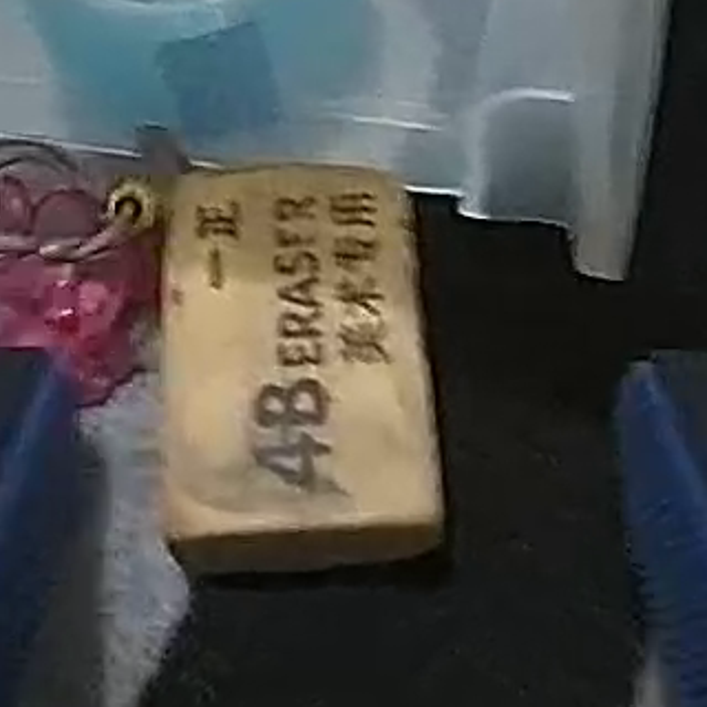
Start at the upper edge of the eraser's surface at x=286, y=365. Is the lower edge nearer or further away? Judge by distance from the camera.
nearer

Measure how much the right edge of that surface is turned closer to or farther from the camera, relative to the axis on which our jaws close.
closer to the camera by 5°

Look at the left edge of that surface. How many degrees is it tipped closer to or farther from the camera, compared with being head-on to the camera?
farther from the camera by 7°

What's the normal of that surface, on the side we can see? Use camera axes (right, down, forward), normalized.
[-0.07, -0.50, -0.87]

